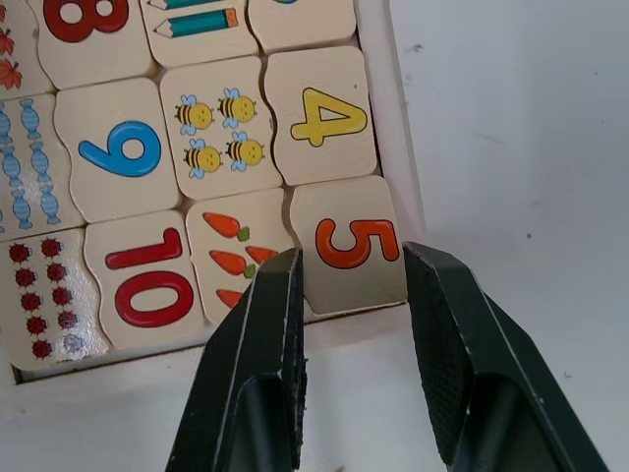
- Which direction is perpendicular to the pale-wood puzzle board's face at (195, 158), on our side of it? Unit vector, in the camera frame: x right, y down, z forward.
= x=0.07, y=0.10, z=-0.99
